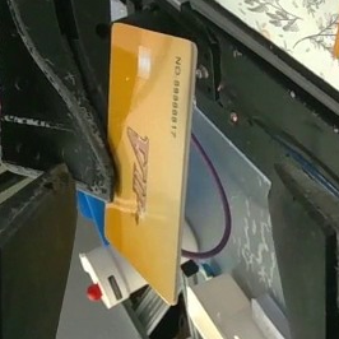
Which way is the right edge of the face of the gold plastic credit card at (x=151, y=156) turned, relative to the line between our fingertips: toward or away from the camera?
toward
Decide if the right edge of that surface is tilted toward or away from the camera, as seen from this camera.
toward
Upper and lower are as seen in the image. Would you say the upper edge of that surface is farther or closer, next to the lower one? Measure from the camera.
closer
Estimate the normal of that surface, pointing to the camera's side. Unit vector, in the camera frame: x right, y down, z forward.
(-0.86, 0.12, -0.49)
